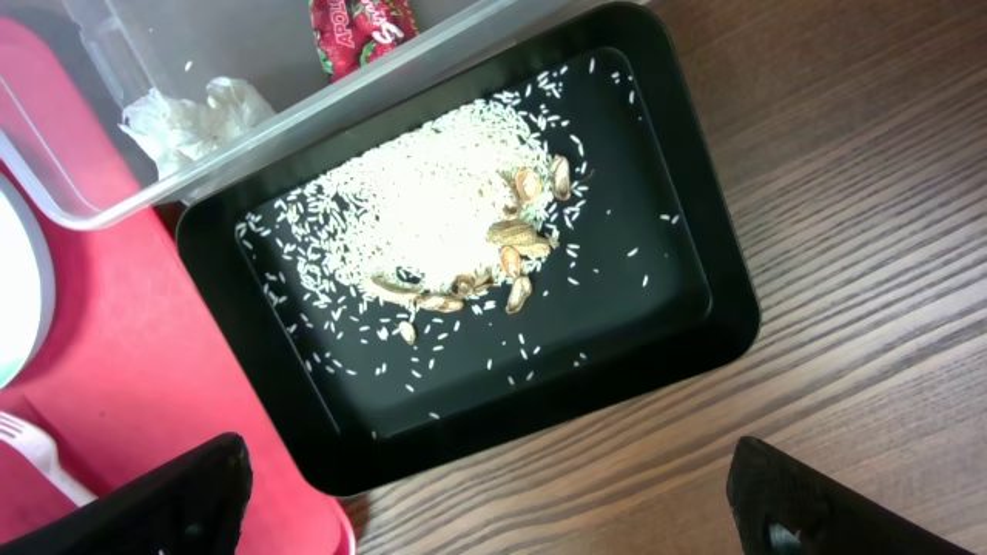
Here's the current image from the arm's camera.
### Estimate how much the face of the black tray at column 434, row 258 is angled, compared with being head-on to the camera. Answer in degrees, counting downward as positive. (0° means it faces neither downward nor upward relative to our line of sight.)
11

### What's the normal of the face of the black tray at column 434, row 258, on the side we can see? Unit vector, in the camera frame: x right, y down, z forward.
[-0.06, 0.23, -0.97]

